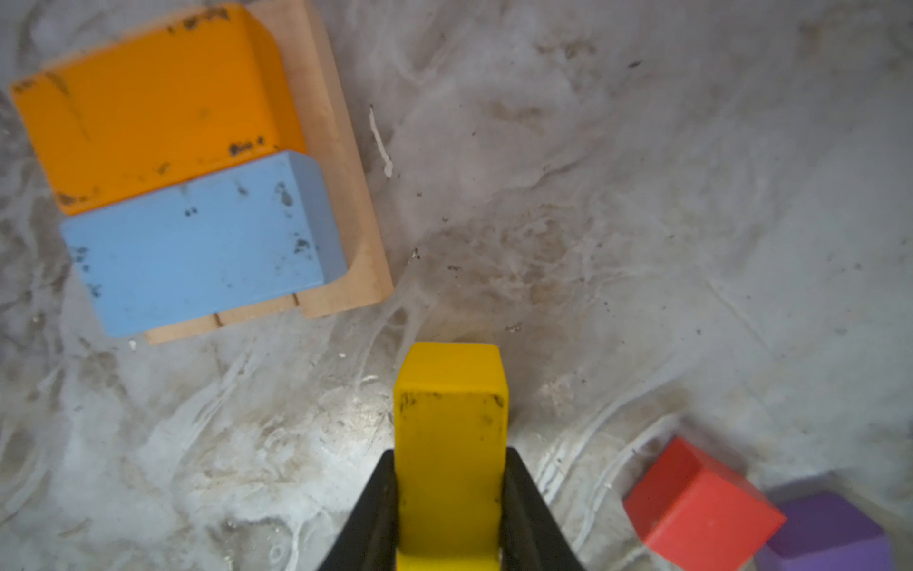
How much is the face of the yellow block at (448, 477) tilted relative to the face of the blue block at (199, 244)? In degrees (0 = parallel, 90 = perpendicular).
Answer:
4 degrees
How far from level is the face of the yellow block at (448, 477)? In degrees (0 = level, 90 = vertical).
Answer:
4 degrees
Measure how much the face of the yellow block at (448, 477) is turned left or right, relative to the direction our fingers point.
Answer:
Left by 2 degrees
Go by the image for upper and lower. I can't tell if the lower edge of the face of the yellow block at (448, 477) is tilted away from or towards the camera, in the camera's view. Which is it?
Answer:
Away
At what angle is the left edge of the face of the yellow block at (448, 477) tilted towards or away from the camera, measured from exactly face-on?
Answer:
Away by 1 degree
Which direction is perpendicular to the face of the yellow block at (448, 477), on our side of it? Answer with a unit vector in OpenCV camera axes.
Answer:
(0.01, 0.14, -0.99)
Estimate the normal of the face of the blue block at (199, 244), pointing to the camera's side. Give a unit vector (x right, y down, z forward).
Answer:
(-0.04, 0.20, -0.98)
